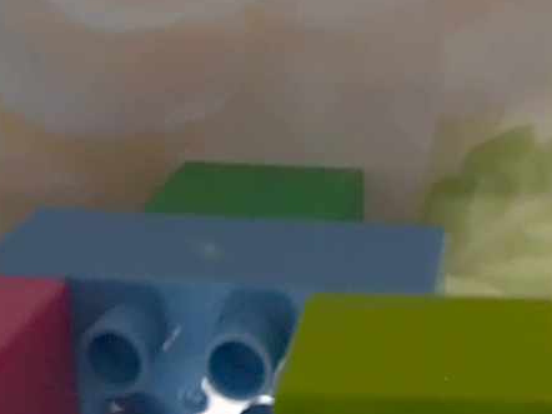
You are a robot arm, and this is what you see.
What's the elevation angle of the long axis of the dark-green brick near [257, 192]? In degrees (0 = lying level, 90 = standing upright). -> 1 degree
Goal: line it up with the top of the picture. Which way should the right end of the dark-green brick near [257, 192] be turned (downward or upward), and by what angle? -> Turn it 3 degrees upward
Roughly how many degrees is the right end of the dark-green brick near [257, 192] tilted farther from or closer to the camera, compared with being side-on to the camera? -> 19 degrees closer to the camera
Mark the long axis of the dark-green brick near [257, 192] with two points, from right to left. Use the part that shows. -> [365, 197] and [144, 186]
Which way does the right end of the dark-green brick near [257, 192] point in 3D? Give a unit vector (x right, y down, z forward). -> [0.95, 0.06, -0.30]
